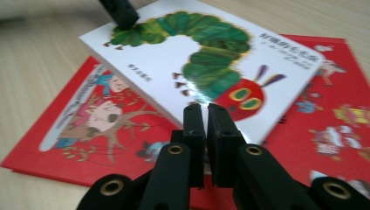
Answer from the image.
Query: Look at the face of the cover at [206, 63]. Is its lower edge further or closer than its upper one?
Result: closer
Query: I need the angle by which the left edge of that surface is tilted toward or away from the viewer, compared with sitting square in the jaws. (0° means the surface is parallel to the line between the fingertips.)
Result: 2 deg away
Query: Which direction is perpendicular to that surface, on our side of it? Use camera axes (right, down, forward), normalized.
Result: [-0.02, -0.58, -0.81]
